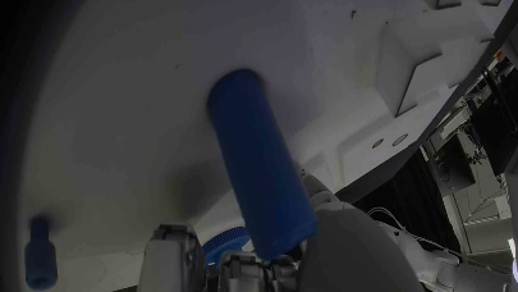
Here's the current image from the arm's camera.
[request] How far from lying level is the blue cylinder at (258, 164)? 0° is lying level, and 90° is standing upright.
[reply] 89°
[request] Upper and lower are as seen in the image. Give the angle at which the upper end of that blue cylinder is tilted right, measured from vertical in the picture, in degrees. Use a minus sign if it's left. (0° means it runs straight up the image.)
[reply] -23
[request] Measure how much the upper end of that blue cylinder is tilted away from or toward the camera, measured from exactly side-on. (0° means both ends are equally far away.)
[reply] 33° away
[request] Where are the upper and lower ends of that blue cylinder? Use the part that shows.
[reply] (222, 77) and (294, 247)
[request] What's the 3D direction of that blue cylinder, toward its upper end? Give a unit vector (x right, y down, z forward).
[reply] (-0.41, -0.75, 0.52)
